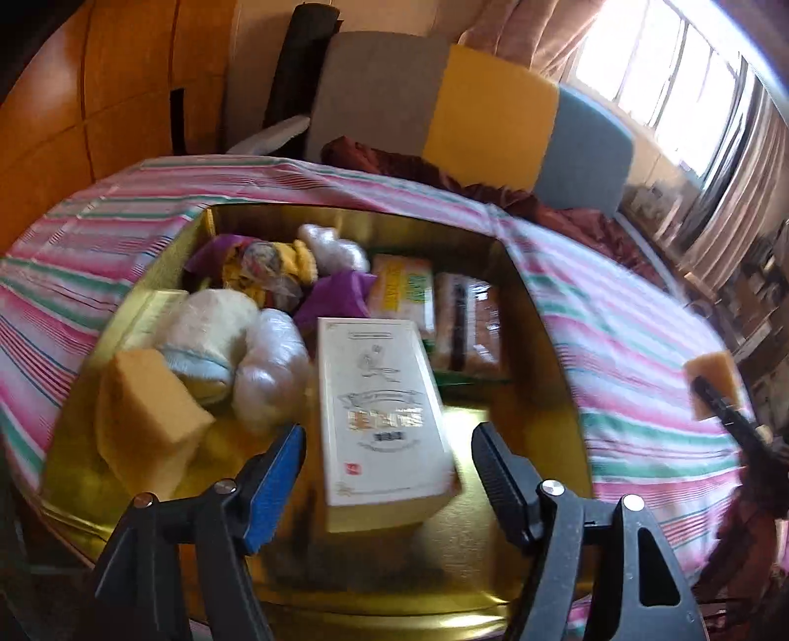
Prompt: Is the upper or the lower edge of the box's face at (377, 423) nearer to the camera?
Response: the lower edge

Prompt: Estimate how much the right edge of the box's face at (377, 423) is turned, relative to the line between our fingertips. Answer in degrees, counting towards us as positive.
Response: -8

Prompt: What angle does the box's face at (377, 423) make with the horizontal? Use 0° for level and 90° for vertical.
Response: 3°

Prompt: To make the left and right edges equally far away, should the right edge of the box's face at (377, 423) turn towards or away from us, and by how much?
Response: turn it towards us by 7°

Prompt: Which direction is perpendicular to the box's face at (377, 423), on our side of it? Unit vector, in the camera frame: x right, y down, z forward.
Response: [0.16, -0.70, -0.69]

